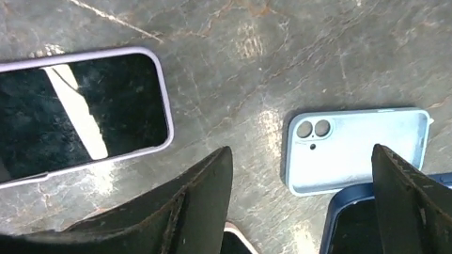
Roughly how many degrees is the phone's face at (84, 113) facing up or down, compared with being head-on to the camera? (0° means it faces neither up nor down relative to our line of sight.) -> Down by 15°.
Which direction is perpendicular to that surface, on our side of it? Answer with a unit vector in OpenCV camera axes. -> [0.23, 0.29, -0.93]
